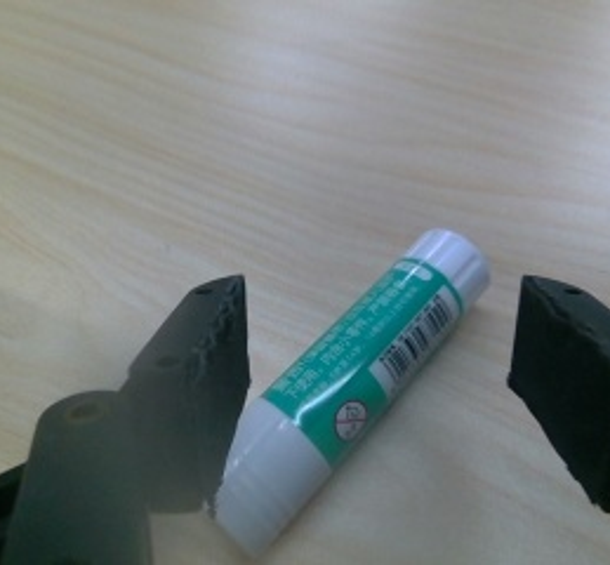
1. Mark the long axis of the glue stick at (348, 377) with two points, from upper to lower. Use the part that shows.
(467, 240) and (219, 526)
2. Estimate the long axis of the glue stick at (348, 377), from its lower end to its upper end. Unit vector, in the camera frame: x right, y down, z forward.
x=0.66, y=-0.65, z=0.36
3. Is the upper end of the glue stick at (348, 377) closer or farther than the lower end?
farther
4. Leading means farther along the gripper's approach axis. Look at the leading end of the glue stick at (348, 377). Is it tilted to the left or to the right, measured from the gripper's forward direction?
right
